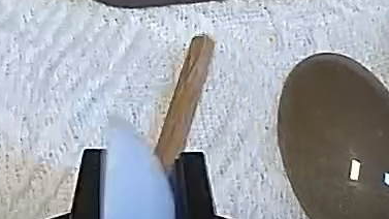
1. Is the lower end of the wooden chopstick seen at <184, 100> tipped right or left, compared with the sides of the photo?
Left.
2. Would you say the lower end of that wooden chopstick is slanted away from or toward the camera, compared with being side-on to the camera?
Toward.
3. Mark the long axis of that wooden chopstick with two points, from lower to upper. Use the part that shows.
<162, 166> and <206, 34>
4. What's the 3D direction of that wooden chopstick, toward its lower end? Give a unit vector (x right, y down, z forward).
(-0.26, 0.83, -0.49)
